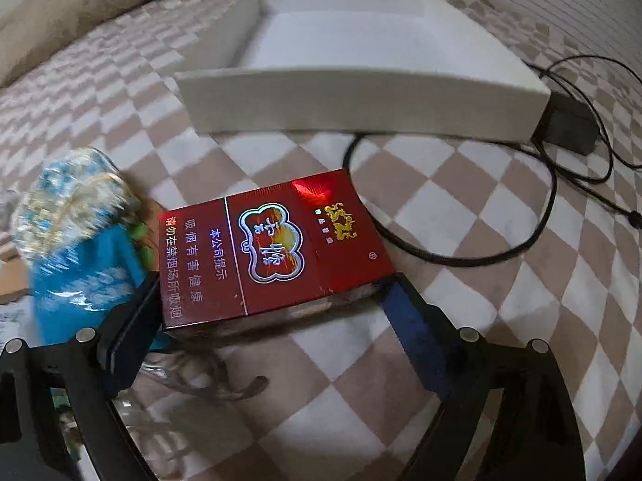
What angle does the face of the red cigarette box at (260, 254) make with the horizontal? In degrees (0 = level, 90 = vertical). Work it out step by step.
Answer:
Normal (right, down, forward): (0.05, -0.50, -0.87)
Up: (0.02, -0.48, -0.87)
Result: 2 deg
